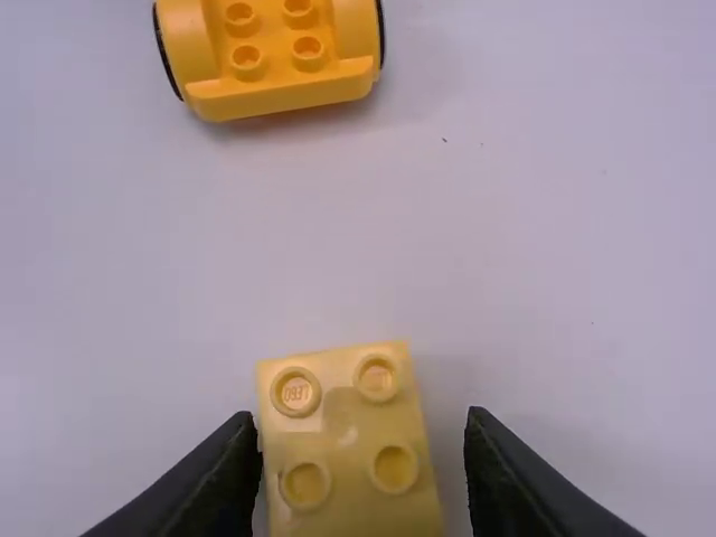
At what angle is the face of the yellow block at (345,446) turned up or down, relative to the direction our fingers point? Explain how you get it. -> Normal (right, down, forward): x=0.00, y=-0.33, z=-0.94
Fingers: x=0.01, y=-0.43, z=0.90
Result: up by 44°
